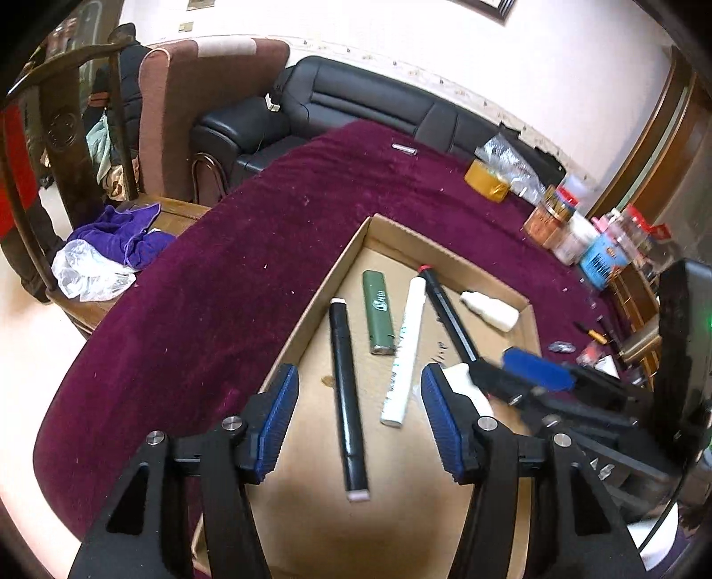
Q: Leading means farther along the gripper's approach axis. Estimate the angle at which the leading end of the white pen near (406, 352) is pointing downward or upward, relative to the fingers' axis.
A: 32° upward
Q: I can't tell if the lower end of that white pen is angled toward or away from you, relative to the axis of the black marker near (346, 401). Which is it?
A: toward me
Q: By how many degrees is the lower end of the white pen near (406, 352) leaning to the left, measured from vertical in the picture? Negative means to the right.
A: 10
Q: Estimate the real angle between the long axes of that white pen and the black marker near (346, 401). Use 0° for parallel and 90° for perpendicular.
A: 22°
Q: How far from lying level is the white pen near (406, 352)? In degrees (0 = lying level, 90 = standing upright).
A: 0°
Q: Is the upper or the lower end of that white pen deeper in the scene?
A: the upper end
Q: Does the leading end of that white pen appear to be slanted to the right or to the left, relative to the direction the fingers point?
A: to the right
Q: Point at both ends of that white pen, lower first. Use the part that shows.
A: (391, 426) and (418, 276)
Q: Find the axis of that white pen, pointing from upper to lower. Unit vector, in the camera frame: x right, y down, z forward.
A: x=-0.26, y=0.68, z=-0.68
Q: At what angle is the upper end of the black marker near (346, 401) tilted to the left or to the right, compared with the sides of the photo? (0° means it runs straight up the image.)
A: 6° to the left
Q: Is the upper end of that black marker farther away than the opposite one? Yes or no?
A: yes
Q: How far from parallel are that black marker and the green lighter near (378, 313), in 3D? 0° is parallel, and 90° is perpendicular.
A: 3°
